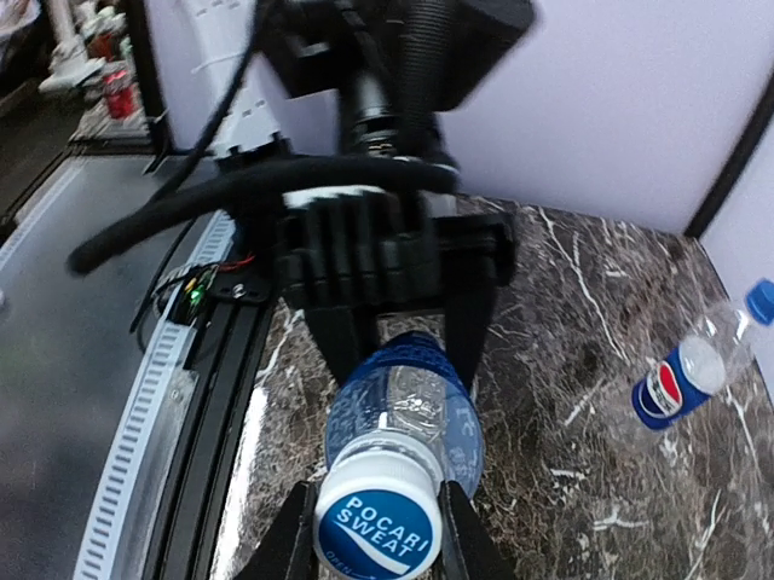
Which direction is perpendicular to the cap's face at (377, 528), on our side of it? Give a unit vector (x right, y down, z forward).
x=0.03, y=-0.04, z=-1.00
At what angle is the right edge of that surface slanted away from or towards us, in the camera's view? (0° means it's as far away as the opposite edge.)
0 deg
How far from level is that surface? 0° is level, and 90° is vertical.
38 deg
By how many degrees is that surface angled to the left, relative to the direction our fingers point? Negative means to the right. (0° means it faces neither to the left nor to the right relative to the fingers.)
0
